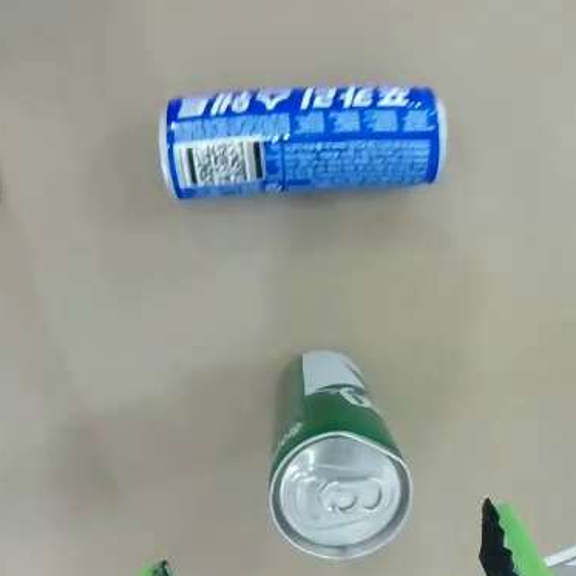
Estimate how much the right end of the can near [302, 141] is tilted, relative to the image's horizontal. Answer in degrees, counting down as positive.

-5

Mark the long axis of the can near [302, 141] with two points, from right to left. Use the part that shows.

[445, 135] and [160, 157]

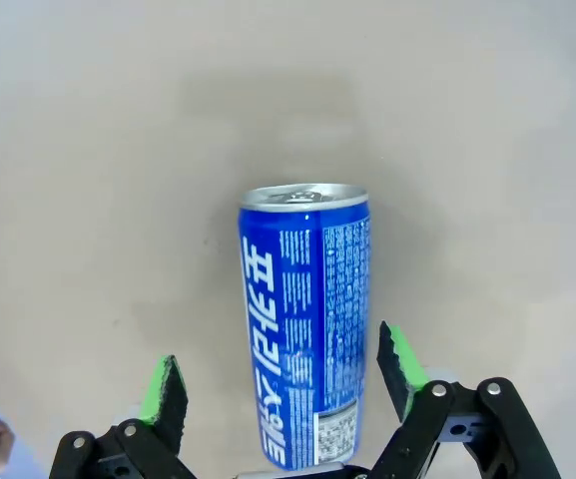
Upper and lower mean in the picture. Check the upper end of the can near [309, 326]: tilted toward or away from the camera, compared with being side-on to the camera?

Toward the camera.

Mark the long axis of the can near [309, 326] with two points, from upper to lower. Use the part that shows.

[308, 183] and [304, 470]

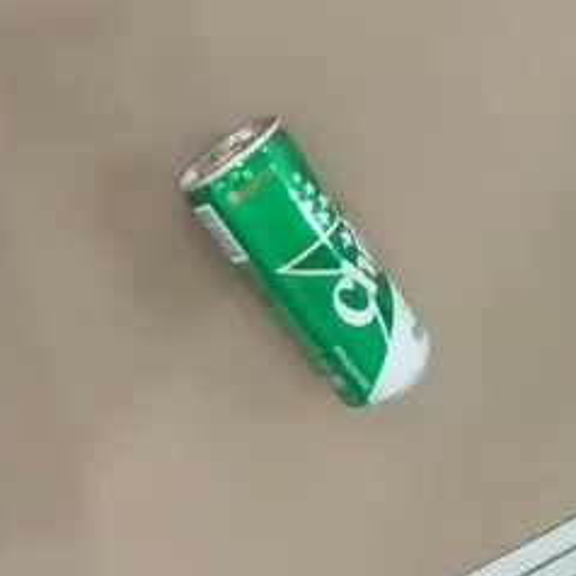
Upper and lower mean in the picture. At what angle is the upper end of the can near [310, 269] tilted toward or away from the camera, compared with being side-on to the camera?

Toward the camera by 20 degrees.

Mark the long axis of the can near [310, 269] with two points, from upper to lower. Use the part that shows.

[219, 142] and [403, 394]

